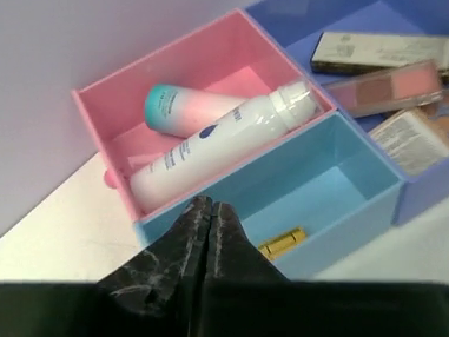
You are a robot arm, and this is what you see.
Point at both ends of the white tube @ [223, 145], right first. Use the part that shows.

[311, 91] and [134, 198]

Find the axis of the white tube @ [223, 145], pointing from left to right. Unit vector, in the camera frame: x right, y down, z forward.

x=0.83, y=-0.49, z=-0.25

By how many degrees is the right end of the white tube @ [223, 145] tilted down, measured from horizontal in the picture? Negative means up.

-31

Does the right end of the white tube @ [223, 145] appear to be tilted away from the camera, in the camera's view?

No

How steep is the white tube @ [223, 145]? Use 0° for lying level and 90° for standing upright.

19 deg

